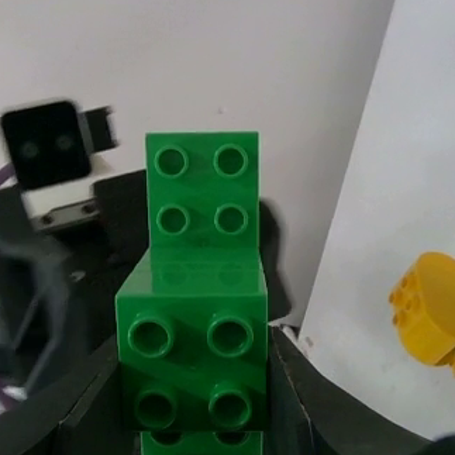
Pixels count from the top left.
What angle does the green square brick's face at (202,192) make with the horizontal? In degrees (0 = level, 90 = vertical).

83°

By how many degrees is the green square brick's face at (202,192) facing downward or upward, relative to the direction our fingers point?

44° up

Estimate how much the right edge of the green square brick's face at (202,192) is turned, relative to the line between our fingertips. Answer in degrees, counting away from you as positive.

1

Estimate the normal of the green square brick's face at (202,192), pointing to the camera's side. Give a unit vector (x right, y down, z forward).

(0.02, 0.03, -1.00)

